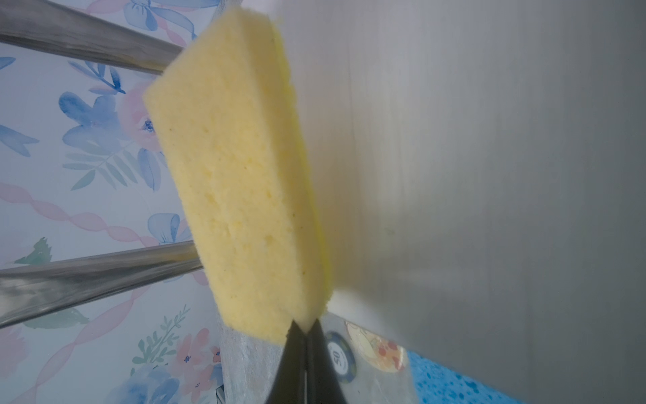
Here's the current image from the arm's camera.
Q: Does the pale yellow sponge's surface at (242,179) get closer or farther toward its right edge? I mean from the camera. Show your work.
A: Normal (right, down, forward): x=-0.47, y=0.28, z=-0.84
Result: Closer
